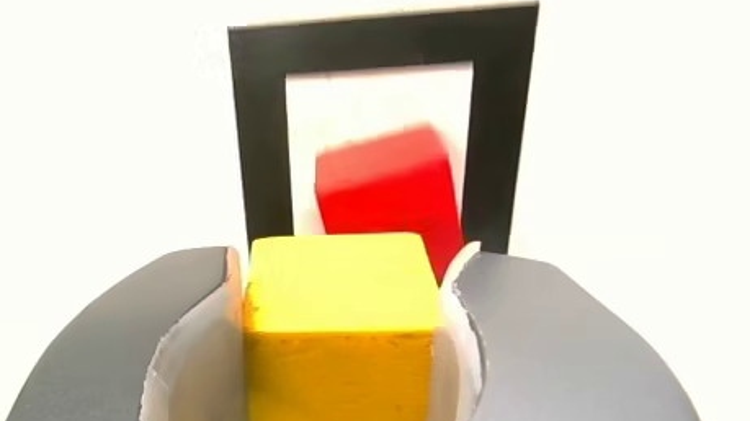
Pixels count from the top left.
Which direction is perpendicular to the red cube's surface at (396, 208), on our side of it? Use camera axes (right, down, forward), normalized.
[0.11, 0.32, -0.94]
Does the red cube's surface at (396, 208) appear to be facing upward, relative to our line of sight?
no
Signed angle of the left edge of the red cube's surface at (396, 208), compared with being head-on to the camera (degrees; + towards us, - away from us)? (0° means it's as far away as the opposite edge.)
9
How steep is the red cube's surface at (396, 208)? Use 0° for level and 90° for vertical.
4°
